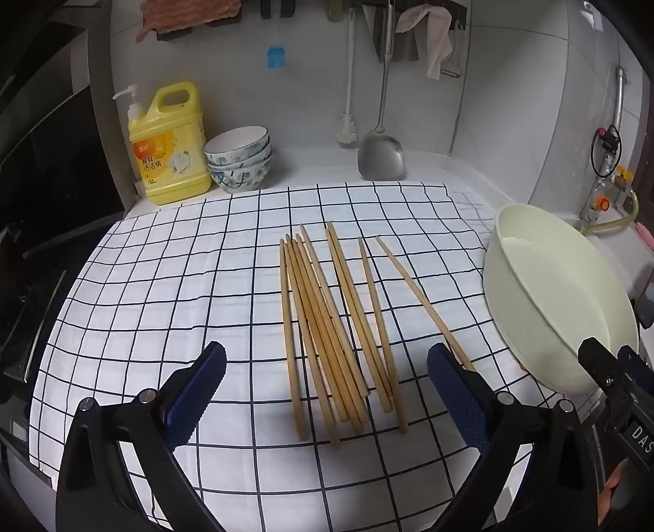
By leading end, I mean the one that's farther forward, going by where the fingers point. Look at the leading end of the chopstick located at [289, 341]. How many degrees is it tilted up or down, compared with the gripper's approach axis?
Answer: up by 32 degrees
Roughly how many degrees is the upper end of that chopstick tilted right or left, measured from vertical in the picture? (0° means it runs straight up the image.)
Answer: left by 6 degrees
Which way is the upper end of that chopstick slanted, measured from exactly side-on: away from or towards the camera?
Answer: away from the camera
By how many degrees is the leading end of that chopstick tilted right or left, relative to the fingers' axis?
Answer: left by 11 degrees
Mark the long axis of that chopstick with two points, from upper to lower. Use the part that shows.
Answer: [281, 239] and [302, 440]
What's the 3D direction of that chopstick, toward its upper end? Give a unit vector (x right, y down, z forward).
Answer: [-0.17, -0.71, 0.69]
